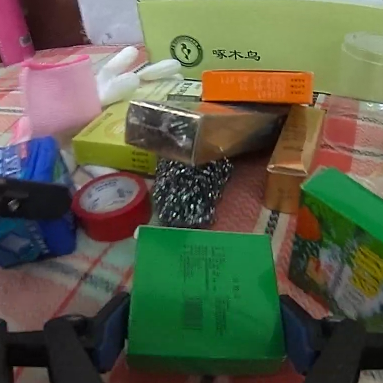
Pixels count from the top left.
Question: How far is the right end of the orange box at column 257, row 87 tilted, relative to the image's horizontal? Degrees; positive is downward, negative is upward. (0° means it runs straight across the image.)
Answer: 1

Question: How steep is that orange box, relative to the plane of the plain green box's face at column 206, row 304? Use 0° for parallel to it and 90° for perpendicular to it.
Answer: 10°

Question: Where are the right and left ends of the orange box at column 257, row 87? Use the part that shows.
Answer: column 313, row 90 and column 200, row 87

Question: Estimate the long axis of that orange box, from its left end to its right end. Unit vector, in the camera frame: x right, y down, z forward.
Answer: (0.97, 0.05, -0.23)

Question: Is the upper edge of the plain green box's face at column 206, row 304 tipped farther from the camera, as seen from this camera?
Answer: yes

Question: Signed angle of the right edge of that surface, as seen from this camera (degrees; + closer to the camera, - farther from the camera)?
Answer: -5

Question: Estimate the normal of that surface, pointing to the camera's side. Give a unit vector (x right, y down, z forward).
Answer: (0.04, -0.71, -0.71)

